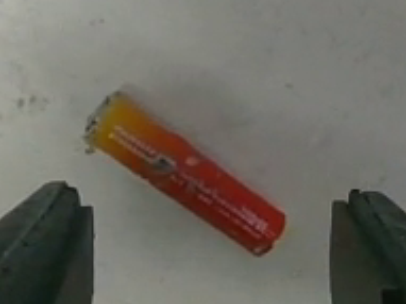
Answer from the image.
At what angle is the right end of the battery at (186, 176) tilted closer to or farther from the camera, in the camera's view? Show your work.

Ends: right (277, 240); left (95, 111)
Axis, left to right (right, down, forward): [0.80, 0.57, 0.19]
Result: Farther from the camera by 11°.

